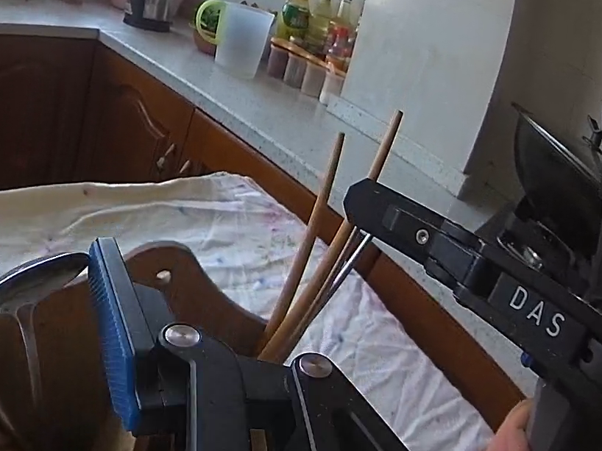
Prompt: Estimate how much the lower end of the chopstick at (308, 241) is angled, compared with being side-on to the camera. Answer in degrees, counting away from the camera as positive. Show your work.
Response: Ends: lower (263, 346); upper (341, 132)
Axis, upper to lower (right, down, forward): (-0.33, 0.94, 0.05)
Result: 5

